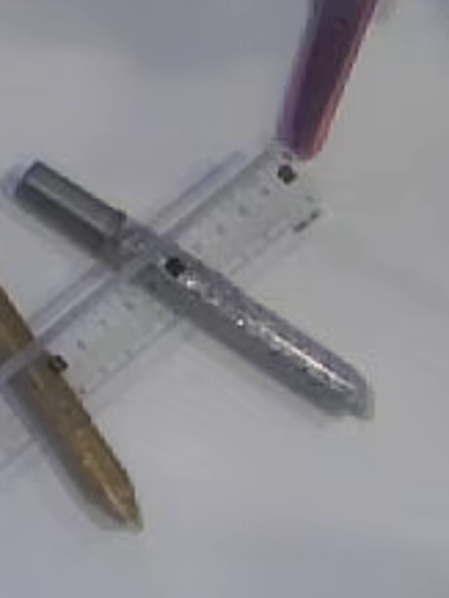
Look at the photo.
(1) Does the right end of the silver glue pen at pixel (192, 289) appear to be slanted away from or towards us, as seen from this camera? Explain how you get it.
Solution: Ends: right (373, 411); left (23, 175)
Axis, left to right (right, down, forward): x=0.78, y=0.59, z=0.23
Result: Away.
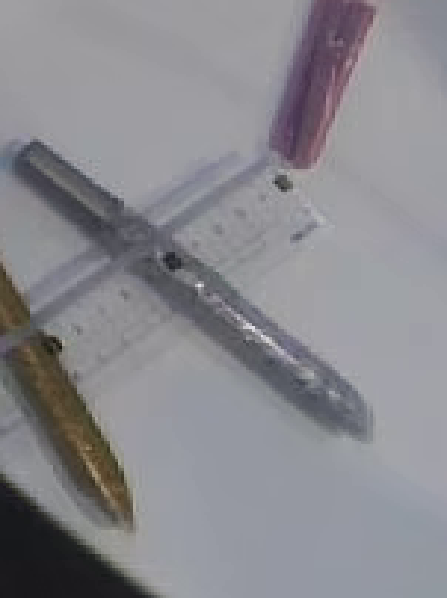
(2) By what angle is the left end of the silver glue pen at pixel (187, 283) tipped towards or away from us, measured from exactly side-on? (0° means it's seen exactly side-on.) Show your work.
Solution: Ends: left (22, 148); right (371, 434)
Axis, right to left (right, down, forward): x=-0.72, y=-0.64, z=-0.27
Result: 14° towards.
